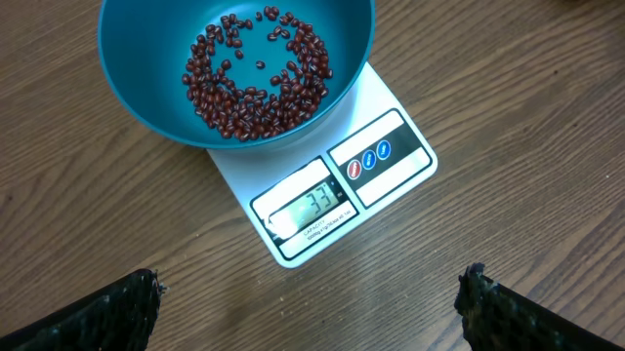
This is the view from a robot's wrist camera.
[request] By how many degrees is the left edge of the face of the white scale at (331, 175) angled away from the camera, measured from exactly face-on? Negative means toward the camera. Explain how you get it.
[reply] Normal (right, down, forward): [0.02, -0.12, -0.99]
Result: -4
